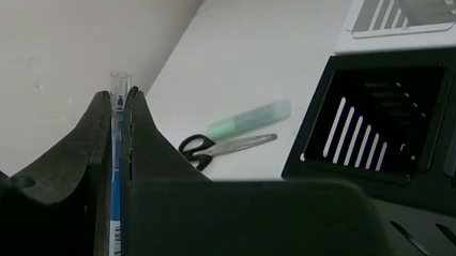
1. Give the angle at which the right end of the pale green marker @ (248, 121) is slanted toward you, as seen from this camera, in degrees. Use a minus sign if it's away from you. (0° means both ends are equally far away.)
24
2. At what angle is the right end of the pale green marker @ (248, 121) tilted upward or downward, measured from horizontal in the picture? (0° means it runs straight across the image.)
19° up
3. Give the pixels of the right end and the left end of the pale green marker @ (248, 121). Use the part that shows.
(291, 107) and (207, 135)
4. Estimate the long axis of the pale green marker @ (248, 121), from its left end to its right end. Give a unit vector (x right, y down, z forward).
(0.84, -0.30, -0.45)
